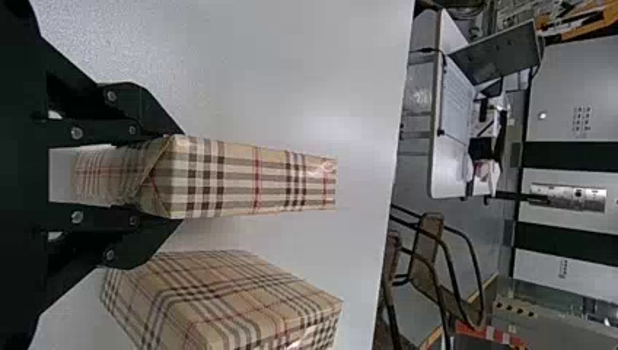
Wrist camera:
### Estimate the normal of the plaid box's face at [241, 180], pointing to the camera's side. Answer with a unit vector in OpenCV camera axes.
(0.77, 0.09, -0.63)

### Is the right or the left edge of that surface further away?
right

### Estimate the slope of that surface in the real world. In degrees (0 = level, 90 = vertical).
3 degrees

